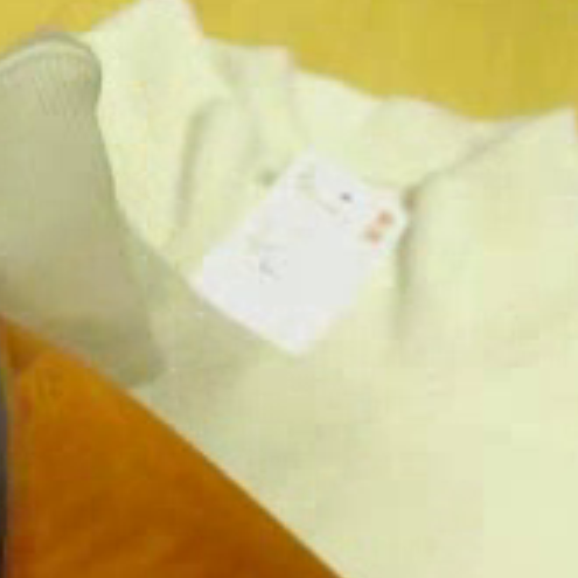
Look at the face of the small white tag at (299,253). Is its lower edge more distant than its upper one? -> No
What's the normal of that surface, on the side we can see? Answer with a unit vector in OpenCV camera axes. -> [0.27, -0.31, -0.91]
